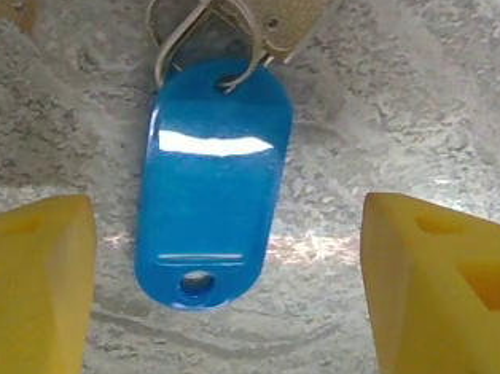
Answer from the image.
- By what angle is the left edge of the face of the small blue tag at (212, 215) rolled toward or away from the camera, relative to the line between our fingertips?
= toward the camera by 7°
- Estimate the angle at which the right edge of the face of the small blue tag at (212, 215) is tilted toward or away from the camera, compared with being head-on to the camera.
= away from the camera by 7°
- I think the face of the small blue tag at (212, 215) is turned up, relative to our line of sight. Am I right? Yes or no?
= no
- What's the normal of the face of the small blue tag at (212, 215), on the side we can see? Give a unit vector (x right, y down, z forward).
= [0.15, 0.60, -0.79]
